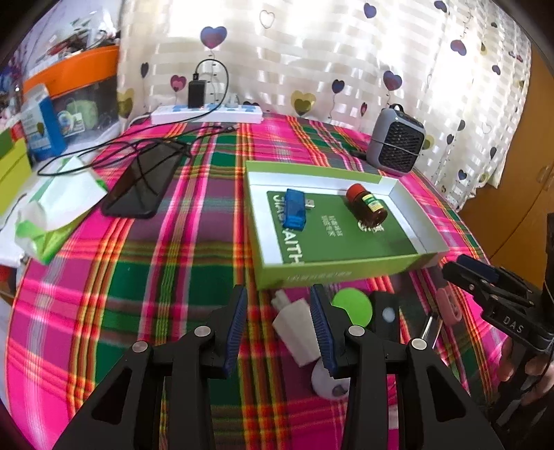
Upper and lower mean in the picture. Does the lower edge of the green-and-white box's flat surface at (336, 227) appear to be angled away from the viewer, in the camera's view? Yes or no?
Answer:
No.
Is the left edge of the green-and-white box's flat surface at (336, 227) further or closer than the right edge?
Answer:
Closer.
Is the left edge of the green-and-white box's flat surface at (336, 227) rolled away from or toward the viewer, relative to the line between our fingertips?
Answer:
Toward.
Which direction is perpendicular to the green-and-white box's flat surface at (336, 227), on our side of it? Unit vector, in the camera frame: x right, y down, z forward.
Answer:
[0.19, -0.69, -0.70]
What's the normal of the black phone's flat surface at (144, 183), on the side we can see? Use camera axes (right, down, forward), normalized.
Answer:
[0.21, -0.68, -0.71]
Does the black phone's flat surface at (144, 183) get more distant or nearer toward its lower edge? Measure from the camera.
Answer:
Nearer.
